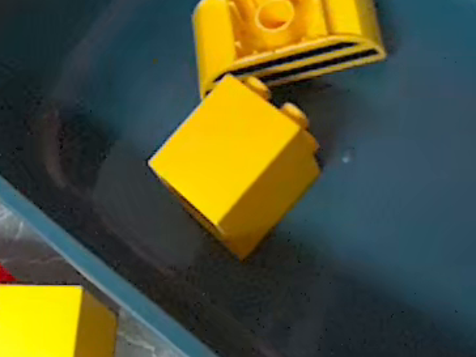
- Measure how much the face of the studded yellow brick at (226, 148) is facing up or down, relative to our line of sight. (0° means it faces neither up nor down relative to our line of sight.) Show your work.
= Normal (right, down, forward): x=-0.28, y=-0.39, z=-0.88
Result: up by 26 degrees
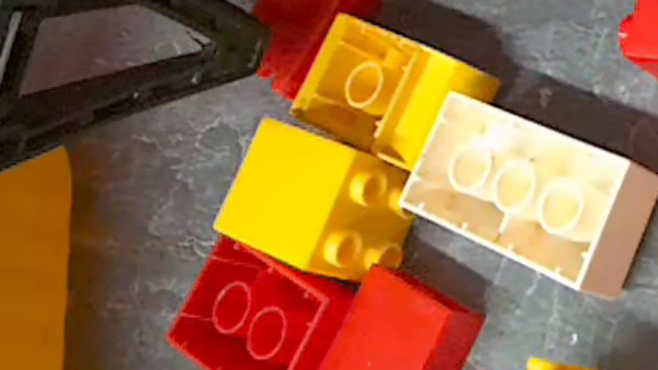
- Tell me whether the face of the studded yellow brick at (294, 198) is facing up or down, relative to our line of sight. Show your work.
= Normal (right, down, forward): x=-0.68, y=-0.25, z=-0.69
Result: up
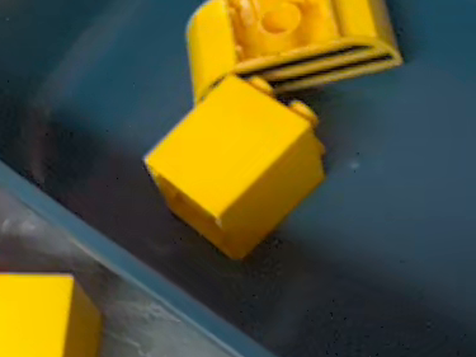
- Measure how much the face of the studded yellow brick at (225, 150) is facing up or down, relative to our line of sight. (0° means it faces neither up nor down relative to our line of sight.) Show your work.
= Normal (right, down, forward): x=-0.19, y=-0.49, z=-0.85
Result: up by 31 degrees
